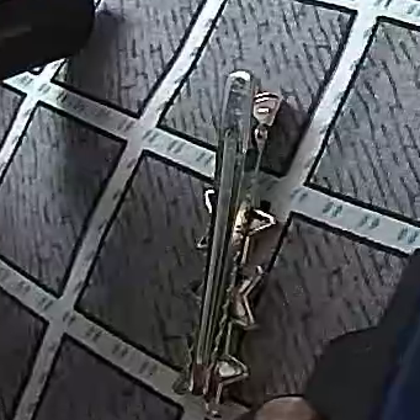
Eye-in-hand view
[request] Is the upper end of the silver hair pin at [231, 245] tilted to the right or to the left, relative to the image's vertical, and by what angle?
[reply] 7 deg to the right
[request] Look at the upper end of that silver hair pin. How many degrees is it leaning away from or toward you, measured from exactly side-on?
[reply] 10 deg away from me
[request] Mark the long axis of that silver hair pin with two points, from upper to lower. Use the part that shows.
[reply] [257, 74] and [217, 416]
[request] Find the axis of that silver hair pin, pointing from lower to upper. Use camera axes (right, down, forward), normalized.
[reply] x=0.16, y=-0.97, z=0.21
